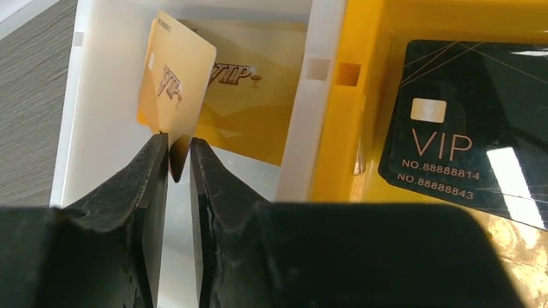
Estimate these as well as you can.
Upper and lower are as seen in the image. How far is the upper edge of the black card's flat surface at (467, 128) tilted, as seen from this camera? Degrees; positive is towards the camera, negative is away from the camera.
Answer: 4
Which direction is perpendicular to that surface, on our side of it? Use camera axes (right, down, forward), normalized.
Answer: x=-0.30, y=0.13, z=-0.94
